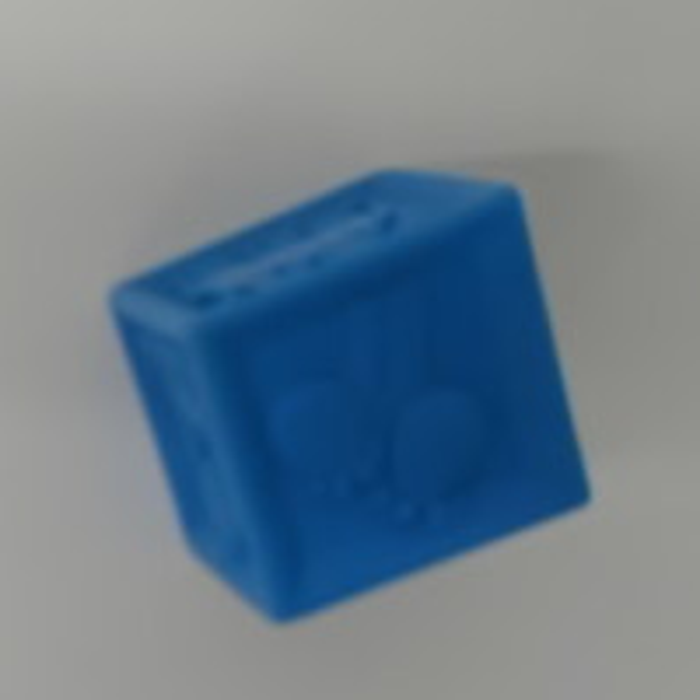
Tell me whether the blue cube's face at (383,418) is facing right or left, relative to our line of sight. Right
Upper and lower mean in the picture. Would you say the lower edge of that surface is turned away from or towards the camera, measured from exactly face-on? Away from the camera
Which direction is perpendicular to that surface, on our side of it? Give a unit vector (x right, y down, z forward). (0.34, 0.10, -0.93)
